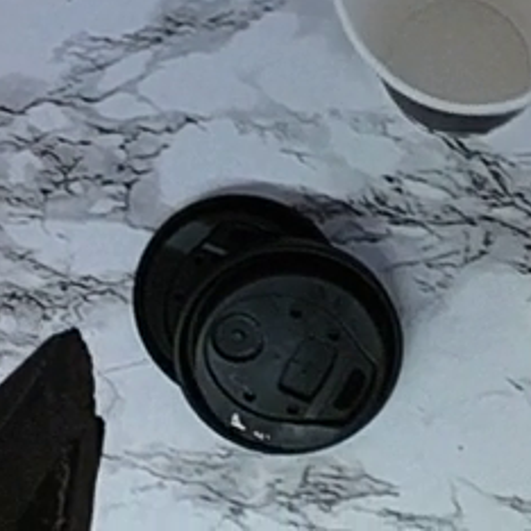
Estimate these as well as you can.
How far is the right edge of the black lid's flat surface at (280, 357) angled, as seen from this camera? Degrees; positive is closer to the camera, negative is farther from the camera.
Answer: -2
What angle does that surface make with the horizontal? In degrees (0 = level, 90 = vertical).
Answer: 16 deg
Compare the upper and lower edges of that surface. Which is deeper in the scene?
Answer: the lower edge
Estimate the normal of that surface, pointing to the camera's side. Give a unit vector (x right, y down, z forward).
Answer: (0.01, 0.16, -0.99)
